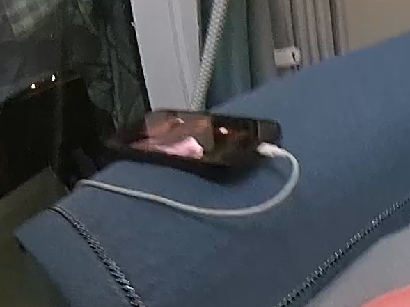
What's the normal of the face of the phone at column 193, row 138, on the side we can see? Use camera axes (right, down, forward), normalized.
[-0.21, -0.87, -0.44]
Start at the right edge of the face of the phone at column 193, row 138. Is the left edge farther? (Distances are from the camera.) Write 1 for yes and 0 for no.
1
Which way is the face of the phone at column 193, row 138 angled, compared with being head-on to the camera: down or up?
Up
